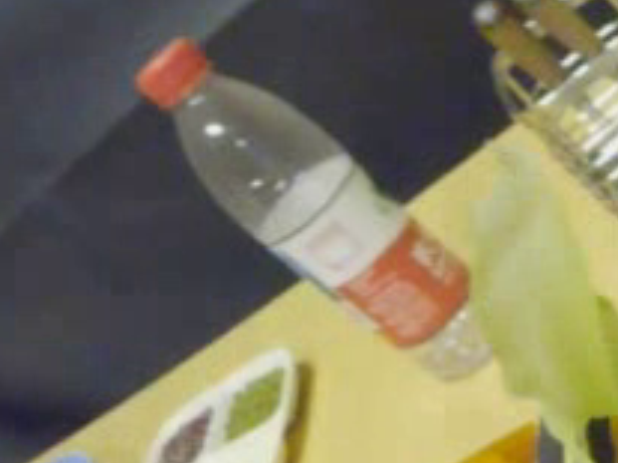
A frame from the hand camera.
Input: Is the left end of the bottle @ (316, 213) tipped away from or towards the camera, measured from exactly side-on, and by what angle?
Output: towards the camera by 14 degrees
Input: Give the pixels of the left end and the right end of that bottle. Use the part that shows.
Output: (157, 54) and (488, 362)
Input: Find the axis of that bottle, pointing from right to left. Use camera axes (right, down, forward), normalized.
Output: [-0.67, -0.70, -0.24]
